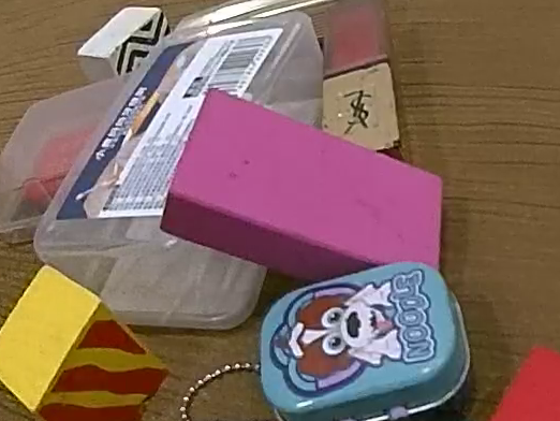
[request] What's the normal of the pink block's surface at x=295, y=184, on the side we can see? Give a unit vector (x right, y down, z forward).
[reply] x=0.22, y=-0.50, z=-0.84
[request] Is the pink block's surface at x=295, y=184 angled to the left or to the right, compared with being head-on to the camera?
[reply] Right
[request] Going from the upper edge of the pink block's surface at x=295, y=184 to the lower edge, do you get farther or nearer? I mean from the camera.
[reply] Nearer
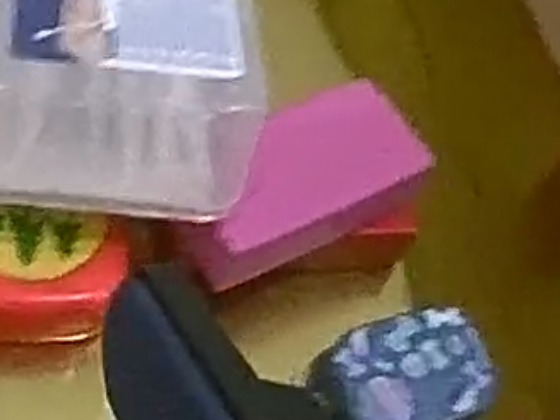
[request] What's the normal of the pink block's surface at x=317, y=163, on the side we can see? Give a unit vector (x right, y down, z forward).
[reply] x=0.30, y=-0.52, z=-0.80
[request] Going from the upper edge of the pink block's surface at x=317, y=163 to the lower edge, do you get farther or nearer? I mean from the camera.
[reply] Nearer
